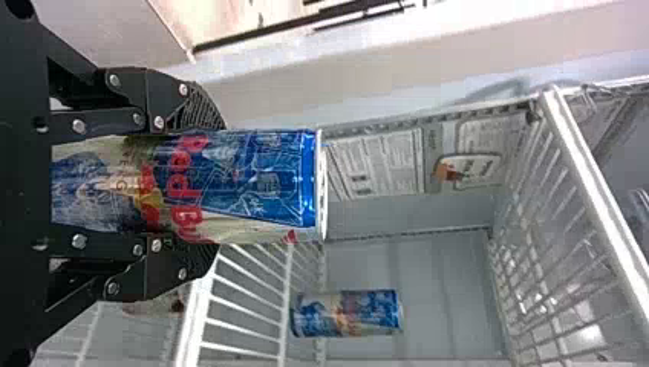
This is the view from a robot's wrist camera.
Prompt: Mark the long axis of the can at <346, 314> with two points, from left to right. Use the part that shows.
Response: <291, 318> and <402, 310>

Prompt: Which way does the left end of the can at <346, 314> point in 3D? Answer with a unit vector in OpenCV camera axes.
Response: (-0.97, 0.14, 0.19)

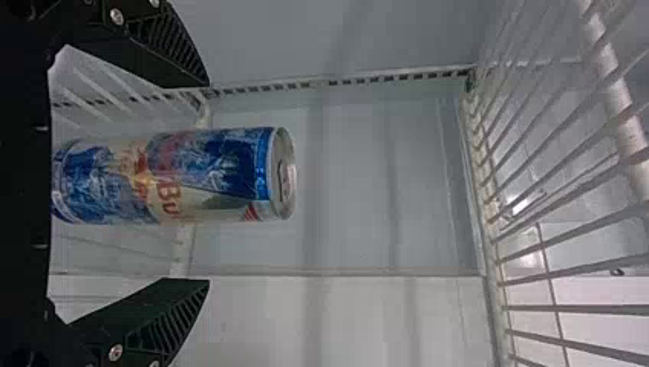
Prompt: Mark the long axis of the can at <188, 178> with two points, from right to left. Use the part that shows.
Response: <296, 171> and <50, 188>

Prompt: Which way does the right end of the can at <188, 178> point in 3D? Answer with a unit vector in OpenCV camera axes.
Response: (0.99, -0.06, -0.12)

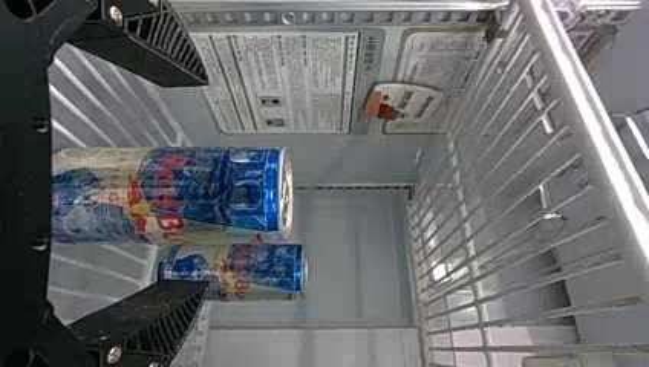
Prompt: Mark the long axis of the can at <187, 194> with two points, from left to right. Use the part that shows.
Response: <52, 199> and <292, 190>

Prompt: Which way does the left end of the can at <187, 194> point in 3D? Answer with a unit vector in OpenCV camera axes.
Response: (-1.00, 0.04, 0.02)

